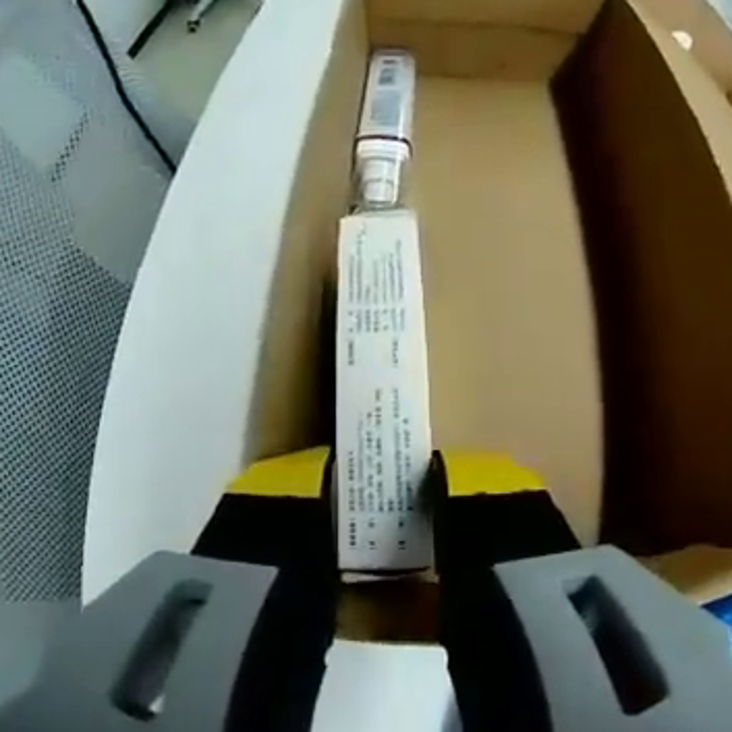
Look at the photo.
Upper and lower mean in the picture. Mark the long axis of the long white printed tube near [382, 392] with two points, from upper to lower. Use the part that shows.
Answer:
[382, 210] and [382, 572]
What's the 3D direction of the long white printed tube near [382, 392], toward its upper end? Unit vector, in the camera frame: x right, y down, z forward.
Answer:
(0.02, -0.96, 0.29)
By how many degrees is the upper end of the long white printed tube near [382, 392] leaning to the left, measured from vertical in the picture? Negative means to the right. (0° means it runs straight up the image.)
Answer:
0
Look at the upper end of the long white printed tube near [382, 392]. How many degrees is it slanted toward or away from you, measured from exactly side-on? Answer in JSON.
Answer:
{"direction": "away", "degrees": 16}
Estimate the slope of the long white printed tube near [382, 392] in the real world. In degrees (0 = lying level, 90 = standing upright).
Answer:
3 degrees.
